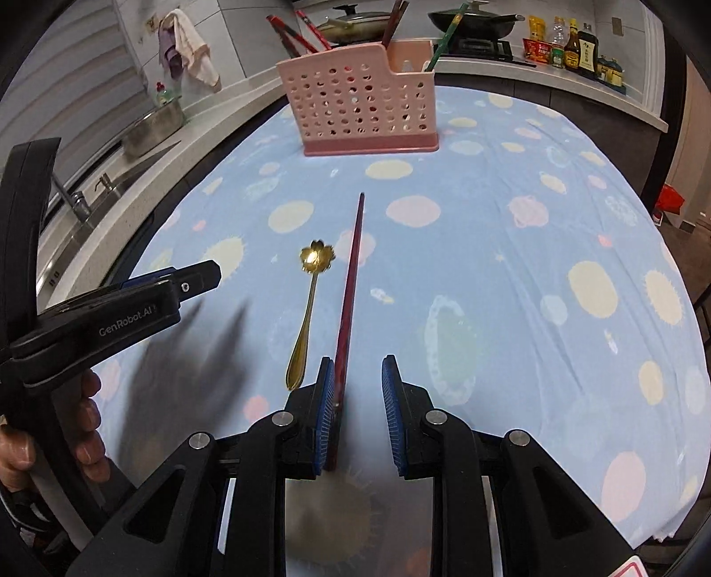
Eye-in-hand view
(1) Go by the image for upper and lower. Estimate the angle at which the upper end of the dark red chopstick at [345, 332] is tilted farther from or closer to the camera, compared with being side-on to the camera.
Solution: Farther by 35 deg
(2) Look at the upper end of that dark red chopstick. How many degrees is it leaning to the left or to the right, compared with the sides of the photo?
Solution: Right by 6 deg
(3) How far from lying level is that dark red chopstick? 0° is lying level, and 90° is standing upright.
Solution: 1 deg
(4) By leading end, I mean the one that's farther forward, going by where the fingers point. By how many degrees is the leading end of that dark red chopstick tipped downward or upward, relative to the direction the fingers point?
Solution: Up by 41 deg
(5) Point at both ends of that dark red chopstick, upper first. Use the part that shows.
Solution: [361, 193] and [330, 470]
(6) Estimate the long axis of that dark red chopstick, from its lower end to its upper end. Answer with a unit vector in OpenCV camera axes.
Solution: x=0.08, y=-0.81, z=0.59
